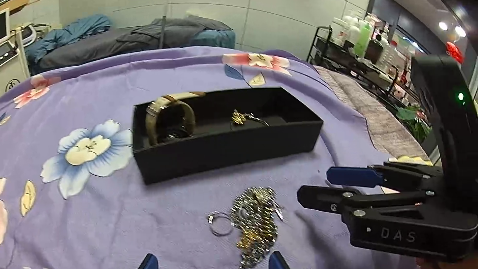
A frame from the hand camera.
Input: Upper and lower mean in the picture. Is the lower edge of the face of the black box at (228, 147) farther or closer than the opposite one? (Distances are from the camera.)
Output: Farther.
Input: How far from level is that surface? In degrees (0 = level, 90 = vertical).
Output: 87°.
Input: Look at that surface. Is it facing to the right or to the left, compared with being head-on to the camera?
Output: Right.
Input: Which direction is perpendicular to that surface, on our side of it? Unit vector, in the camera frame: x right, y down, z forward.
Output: x=0.37, y=0.54, z=-0.76
